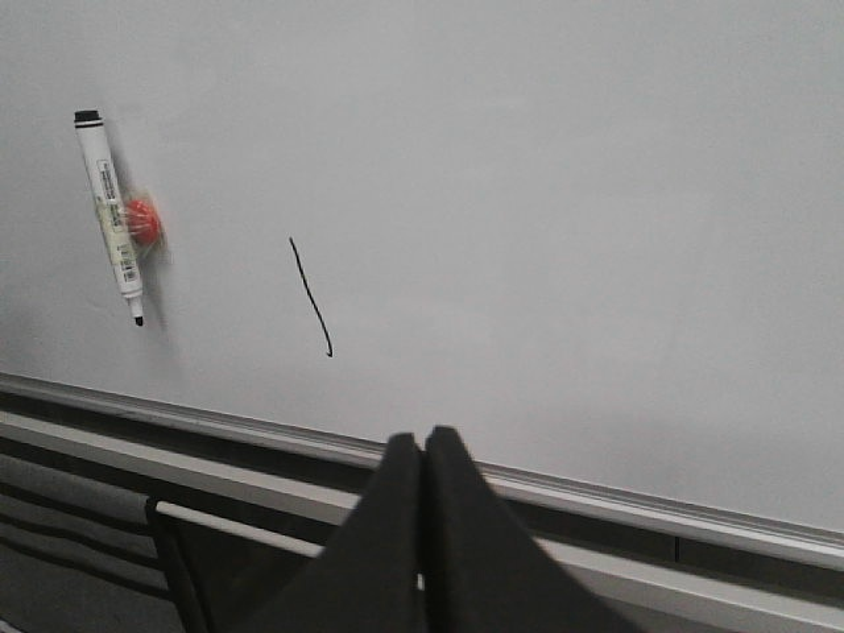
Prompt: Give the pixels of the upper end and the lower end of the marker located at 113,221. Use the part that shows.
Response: 85,110 and 140,325

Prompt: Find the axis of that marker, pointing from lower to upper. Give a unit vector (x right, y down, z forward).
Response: (-0.07, -0.92, -0.38)

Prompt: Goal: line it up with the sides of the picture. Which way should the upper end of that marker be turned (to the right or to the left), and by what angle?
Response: Turn it to the right by 14 degrees.

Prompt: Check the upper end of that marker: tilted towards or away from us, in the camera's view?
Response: Towards us.

